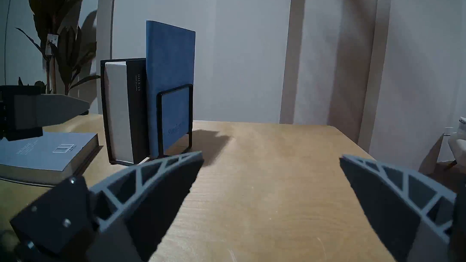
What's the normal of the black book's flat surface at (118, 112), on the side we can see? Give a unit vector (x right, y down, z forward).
[-0.22, 0.35, -0.91]

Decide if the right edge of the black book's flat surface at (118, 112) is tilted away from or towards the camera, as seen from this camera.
towards the camera

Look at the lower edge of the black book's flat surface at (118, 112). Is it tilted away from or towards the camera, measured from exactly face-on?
away from the camera

